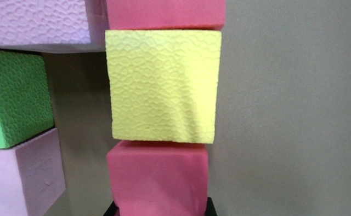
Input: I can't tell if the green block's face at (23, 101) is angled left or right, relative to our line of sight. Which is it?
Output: right
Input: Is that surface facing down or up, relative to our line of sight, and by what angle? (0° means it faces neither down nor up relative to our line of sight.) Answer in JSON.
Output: {"direction": "up", "degrees": 4}
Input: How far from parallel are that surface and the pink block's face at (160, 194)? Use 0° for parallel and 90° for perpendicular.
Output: 85°
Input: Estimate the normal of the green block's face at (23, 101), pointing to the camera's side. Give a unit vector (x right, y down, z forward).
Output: (1.00, 0.00, 0.03)
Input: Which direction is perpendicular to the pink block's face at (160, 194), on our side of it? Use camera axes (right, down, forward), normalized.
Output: (-0.06, 0.13, -0.99)
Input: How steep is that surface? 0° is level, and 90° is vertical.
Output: 2°
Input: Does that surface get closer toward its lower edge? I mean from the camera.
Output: nope
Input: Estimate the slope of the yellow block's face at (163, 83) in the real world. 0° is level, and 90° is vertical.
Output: 1°
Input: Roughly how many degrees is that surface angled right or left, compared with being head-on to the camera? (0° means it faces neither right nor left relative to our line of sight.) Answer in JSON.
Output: {"direction": "left", "degrees": 8}
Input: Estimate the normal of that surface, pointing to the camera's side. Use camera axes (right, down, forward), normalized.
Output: (-0.08, 0.17, -0.98)
